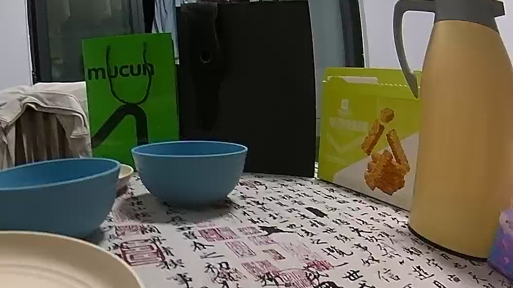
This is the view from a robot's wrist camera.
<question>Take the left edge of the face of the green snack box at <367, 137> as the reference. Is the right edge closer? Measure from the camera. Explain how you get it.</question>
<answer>Normal (right, down, forward): [-0.81, -0.02, -0.58]
Result: Yes</answer>
